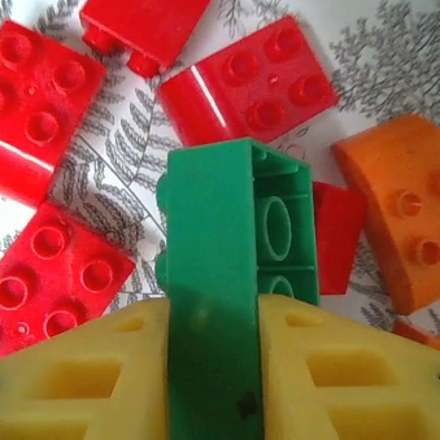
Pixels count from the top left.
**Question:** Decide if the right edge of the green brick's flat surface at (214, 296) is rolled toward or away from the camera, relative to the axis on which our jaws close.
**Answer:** Toward.

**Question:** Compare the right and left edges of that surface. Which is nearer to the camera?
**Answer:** Right.

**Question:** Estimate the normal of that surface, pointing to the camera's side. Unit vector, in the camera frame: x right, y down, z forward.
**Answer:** (-0.36, -0.15, -0.92)

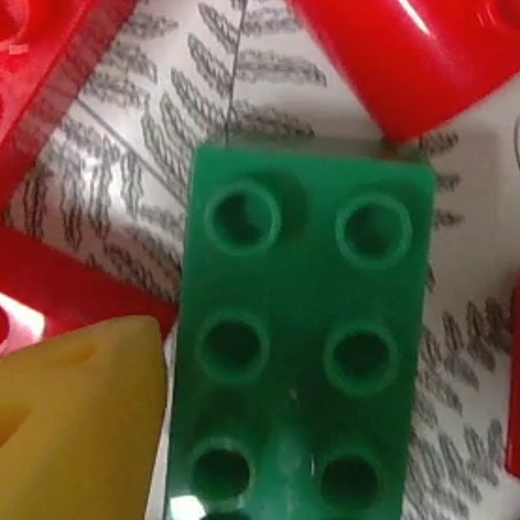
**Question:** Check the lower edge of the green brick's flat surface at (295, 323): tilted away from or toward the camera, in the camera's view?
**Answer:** Away.

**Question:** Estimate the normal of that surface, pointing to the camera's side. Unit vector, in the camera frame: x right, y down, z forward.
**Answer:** (-0.11, 0.31, -0.95)

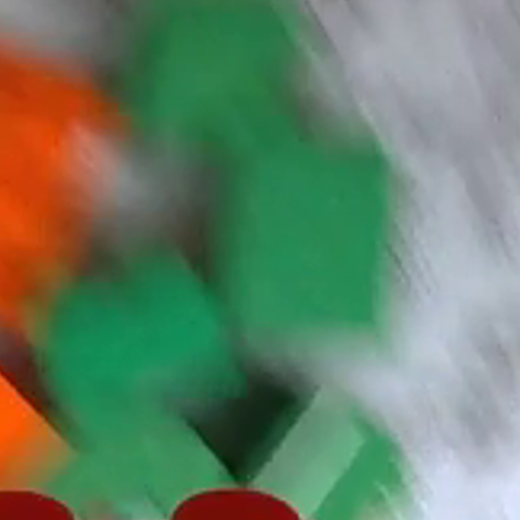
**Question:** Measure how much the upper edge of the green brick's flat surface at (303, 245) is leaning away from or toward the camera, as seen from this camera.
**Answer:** 3 degrees away.

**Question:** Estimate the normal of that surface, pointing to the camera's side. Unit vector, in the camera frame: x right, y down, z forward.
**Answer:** (0.29, -0.04, -0.96)

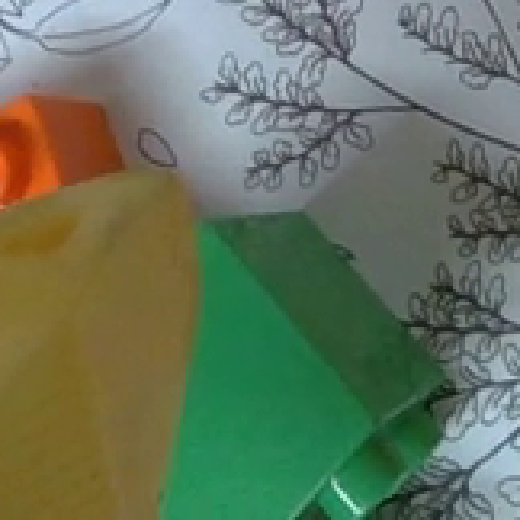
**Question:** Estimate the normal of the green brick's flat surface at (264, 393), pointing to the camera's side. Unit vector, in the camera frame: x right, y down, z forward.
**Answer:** (-0.35, 0.03, -0.94)

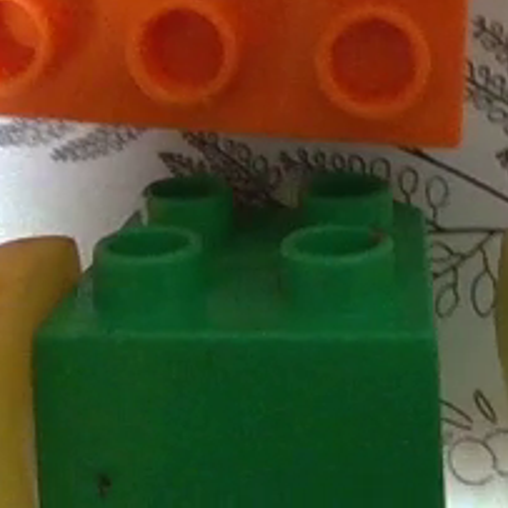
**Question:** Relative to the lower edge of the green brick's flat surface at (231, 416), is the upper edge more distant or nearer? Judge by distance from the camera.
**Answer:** Nearer.

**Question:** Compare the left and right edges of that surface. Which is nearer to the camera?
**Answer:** Right.

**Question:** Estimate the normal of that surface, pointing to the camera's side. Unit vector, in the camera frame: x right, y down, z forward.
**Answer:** (-0.11, 0.32, -0.94)

